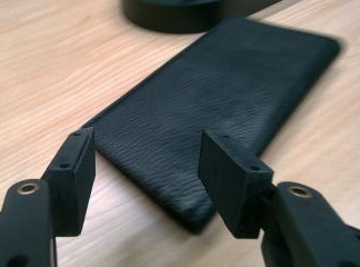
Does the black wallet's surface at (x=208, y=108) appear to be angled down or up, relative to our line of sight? Up.
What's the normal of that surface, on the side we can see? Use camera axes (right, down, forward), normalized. x=0.05, y=-0.61, z=-0.79
